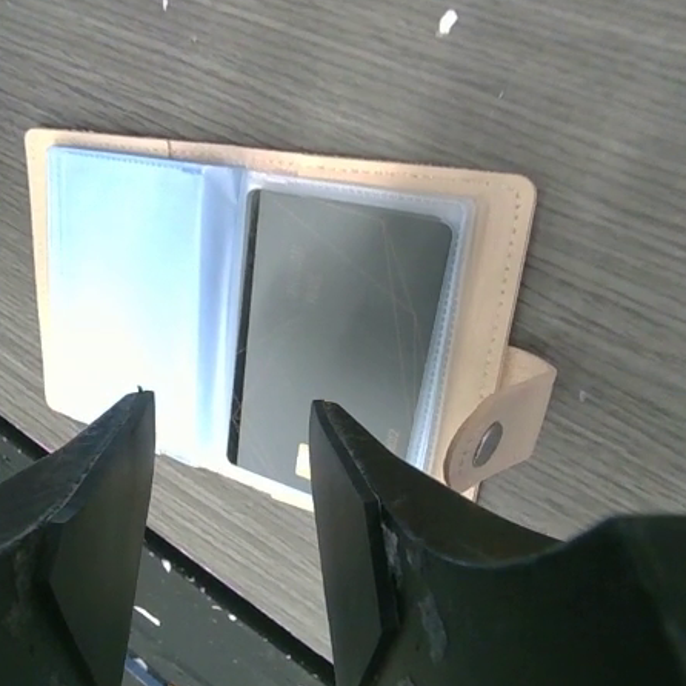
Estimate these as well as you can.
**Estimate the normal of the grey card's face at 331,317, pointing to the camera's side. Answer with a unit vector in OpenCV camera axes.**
x=-0.34, y=0.27, z=-0.90

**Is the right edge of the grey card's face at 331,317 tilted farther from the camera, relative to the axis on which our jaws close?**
no

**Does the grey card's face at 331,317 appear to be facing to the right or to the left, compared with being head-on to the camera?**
left

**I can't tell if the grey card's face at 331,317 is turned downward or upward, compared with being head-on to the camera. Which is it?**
down

